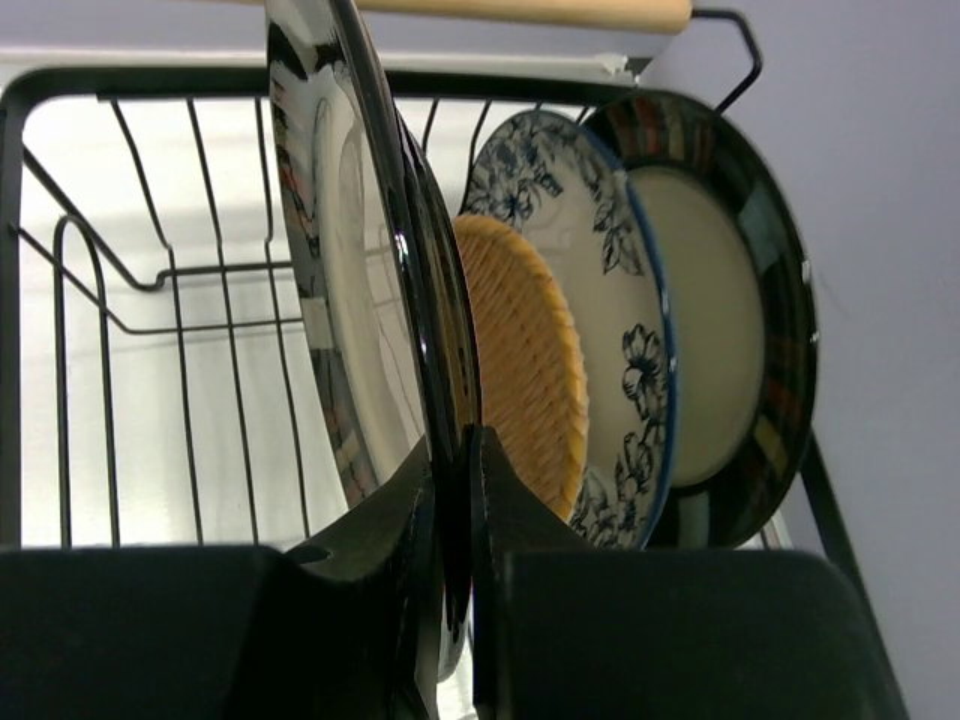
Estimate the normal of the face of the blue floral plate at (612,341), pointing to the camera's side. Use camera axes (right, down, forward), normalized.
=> (-0.93, 0.04, -0.38)
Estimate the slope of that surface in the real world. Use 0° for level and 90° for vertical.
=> 85°
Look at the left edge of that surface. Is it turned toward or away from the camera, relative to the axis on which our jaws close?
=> away
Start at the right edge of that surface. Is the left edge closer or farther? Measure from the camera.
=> farther
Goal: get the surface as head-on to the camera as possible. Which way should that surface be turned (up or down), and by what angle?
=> turn it up by 3°
